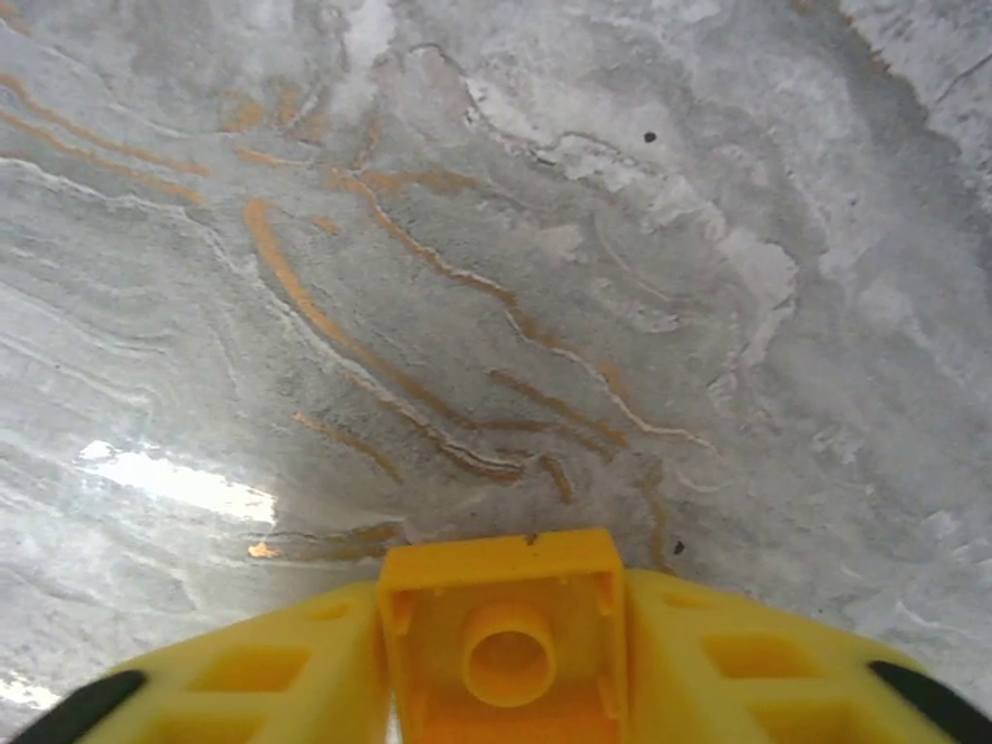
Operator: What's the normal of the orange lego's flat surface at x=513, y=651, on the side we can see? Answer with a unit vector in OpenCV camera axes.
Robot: (0.01, 0.18, -0.98)
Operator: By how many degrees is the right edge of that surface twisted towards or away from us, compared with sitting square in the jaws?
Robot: away from us by 1 degree
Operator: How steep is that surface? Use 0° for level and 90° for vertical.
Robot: 3 degrees
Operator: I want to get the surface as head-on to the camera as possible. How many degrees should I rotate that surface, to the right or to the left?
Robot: turn it to the left by 3 degrees
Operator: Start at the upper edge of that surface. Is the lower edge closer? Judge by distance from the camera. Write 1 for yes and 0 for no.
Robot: 0
